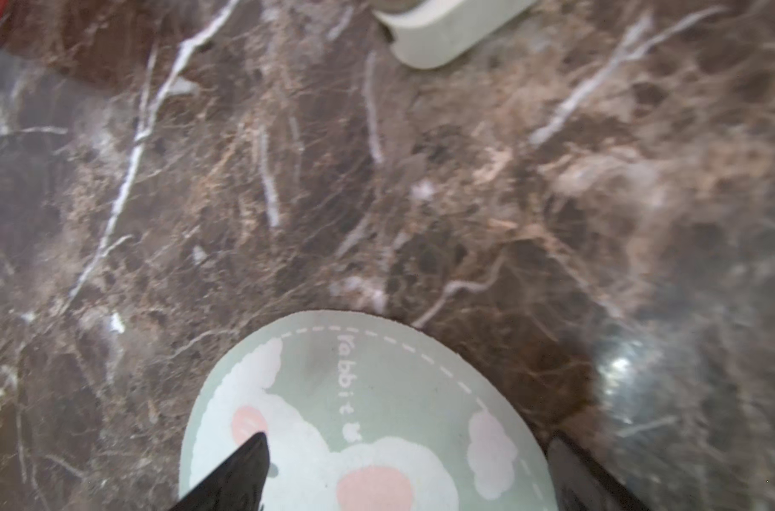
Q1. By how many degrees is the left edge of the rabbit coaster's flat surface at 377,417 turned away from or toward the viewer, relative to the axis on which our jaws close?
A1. 15° away from the viewer

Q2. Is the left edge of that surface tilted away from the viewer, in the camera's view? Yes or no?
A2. Yes

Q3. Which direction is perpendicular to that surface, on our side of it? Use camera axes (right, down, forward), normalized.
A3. x=-0.33, y=0.03, z=-0.94

